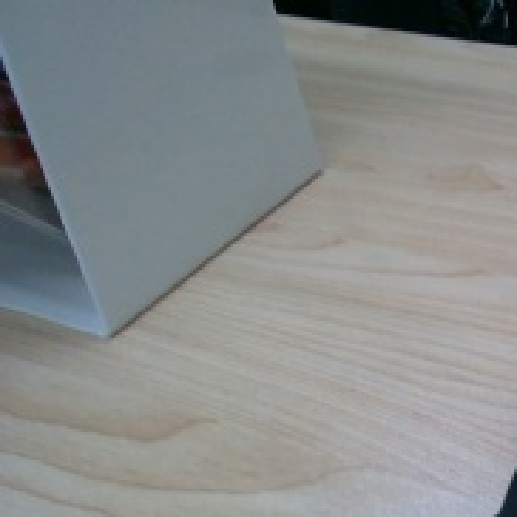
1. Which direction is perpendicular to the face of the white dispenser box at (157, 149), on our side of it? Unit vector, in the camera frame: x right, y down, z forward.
x=0.73, y=0.17, z=-0.66
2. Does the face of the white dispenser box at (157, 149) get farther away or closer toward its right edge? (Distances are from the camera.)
farther away
